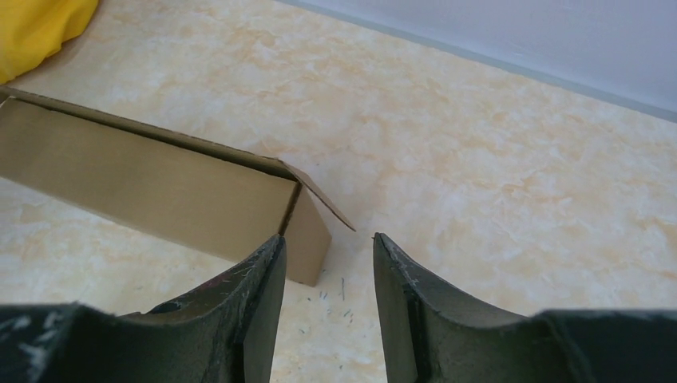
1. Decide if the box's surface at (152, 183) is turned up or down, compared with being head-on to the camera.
up
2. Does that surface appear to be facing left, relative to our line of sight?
yes
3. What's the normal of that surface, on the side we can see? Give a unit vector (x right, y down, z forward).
(-0.12, -0.24, -0.96)
